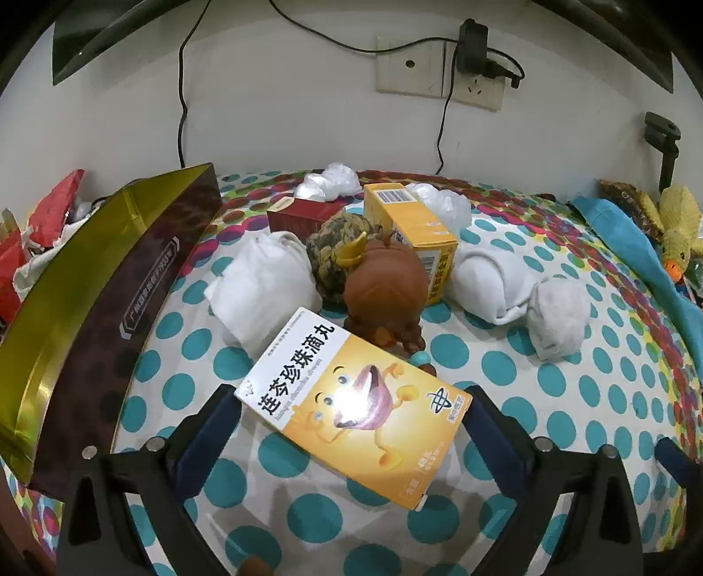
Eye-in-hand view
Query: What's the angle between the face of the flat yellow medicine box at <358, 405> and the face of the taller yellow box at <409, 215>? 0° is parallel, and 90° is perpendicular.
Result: 10°
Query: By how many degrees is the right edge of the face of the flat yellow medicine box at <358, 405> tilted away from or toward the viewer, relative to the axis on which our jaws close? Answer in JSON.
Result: {"direction": "toward", "degrees": 2}
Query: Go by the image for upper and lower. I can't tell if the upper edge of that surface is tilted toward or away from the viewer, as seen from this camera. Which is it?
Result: away
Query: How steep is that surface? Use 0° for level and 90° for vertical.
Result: 11°
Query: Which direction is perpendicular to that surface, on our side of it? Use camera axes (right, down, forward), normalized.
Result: x=-0.02, y=-0.58, z=-0.82
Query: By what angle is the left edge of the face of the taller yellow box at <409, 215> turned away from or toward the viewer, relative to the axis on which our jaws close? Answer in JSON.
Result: {"direction": "away", "degrees": 1}
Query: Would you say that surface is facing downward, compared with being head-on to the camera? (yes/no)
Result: no
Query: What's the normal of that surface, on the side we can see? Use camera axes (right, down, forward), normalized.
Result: x=0.00, y=-0.71, z=-0.71
